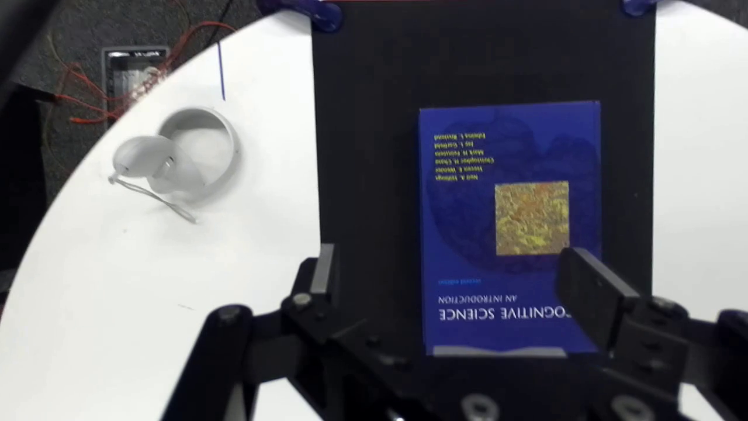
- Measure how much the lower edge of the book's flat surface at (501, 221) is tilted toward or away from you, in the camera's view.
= away from me by 5°
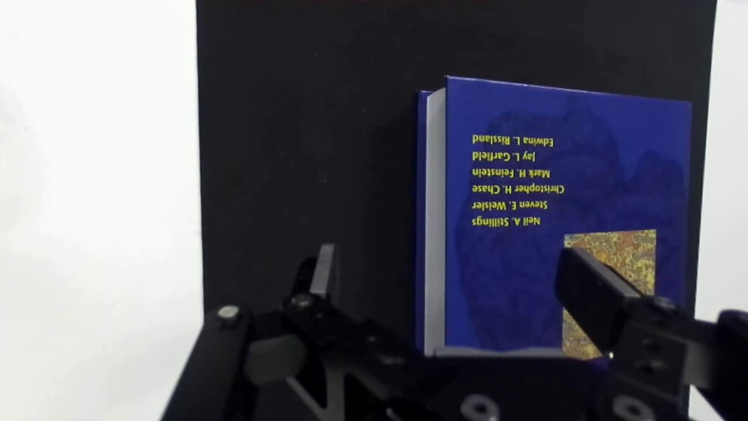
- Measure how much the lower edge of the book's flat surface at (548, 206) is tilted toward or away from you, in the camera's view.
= away from me by 2°
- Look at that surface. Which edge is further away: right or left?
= the right edge
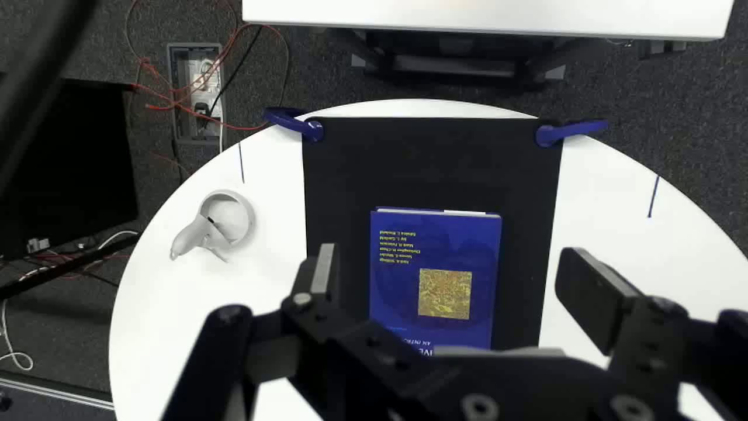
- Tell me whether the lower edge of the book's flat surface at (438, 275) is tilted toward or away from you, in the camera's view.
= away from me
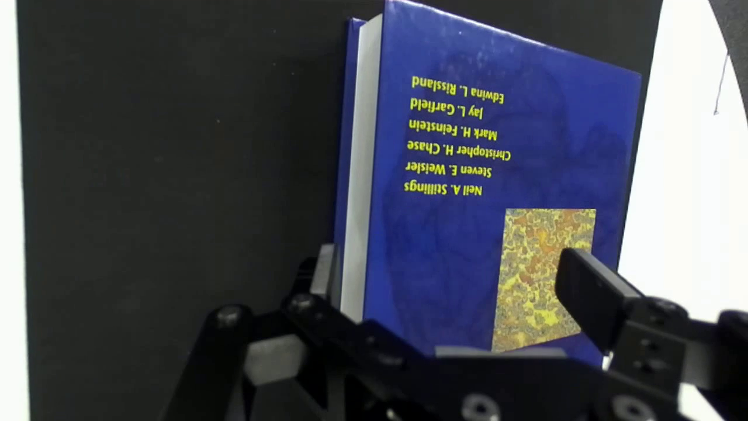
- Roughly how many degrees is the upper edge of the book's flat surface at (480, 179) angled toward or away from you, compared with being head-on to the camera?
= toward me by 4°
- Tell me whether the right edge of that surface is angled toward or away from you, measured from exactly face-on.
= away from me
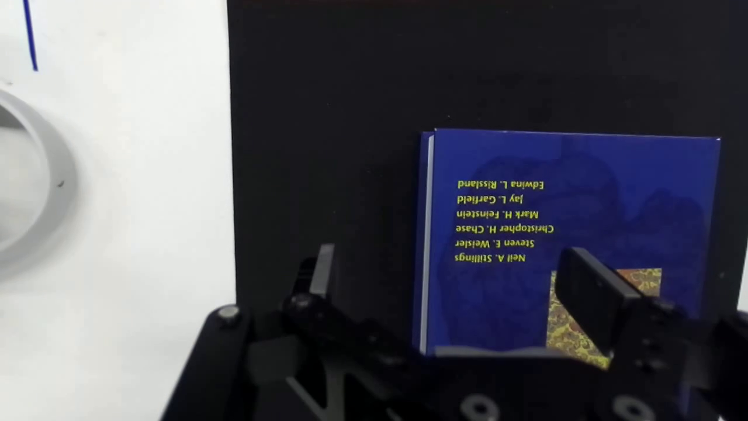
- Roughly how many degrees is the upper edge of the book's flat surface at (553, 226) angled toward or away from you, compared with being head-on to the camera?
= toward me by 10°
